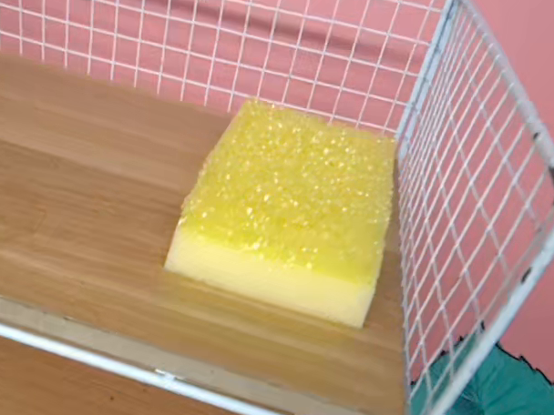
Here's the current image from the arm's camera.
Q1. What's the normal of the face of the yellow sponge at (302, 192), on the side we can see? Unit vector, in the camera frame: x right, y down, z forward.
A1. [0.24, -0.87, -0.43]

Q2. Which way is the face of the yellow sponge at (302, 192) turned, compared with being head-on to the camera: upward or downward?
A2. Up

